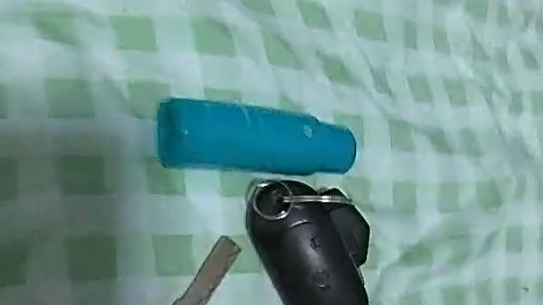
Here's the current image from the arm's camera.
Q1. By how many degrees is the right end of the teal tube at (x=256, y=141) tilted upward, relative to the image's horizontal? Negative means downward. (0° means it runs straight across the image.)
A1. -8

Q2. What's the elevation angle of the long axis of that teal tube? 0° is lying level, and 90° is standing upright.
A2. 3°

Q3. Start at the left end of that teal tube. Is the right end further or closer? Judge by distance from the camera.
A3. further

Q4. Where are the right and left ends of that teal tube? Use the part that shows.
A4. (x=356, y=158) and (x=155, y=129)

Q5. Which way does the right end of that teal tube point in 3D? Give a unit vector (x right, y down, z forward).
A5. (0.88, 0.11, 0.45)

